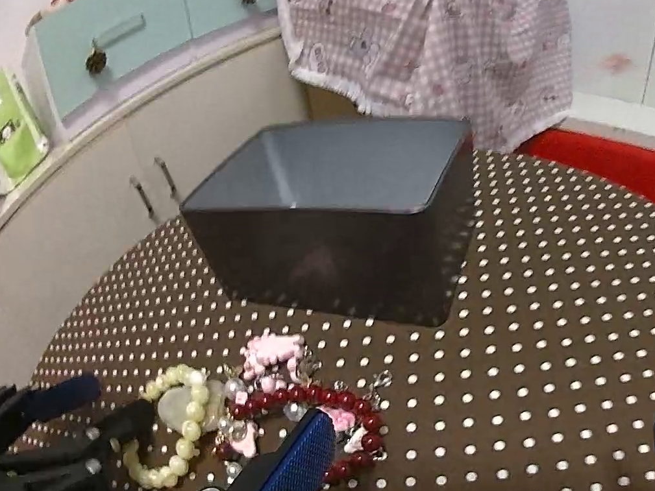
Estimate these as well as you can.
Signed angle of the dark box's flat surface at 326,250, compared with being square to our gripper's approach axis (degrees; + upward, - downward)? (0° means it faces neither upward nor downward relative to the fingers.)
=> -33
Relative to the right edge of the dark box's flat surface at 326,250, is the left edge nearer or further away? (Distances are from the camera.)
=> Further away.
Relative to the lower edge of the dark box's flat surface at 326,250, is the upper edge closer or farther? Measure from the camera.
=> Closer.
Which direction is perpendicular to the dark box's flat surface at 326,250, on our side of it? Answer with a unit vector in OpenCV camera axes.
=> [-0.41, 0.64, -0.65]
